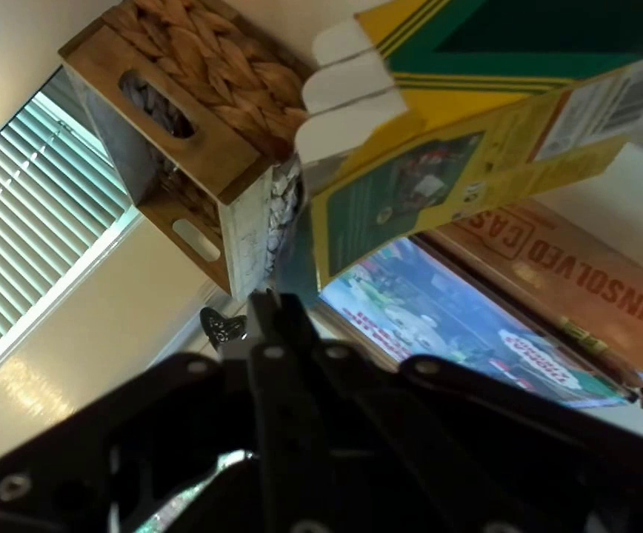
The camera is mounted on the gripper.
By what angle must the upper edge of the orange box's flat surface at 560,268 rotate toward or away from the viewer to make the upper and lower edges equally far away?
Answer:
Turn it toward the viewer by 18 degrees.
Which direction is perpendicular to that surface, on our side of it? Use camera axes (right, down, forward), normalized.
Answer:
[0.05, -0.28, -0.96]
